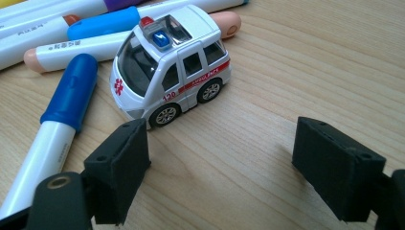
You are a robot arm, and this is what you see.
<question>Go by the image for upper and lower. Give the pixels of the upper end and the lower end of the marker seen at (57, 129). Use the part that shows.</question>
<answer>(91, 56) and (13, 219)</answer>
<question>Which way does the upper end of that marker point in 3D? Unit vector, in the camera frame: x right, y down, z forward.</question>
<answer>(0.06, -0.86, 0.51)</answer>
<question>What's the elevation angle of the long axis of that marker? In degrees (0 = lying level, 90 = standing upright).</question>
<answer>1 degree</answer>
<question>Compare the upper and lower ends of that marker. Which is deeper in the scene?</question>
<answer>The upper end</answer>
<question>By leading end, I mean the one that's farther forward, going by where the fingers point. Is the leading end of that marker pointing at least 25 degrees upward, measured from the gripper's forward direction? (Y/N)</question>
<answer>Y</answer>
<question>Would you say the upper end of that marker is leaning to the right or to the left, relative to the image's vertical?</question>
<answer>To the right</answer>
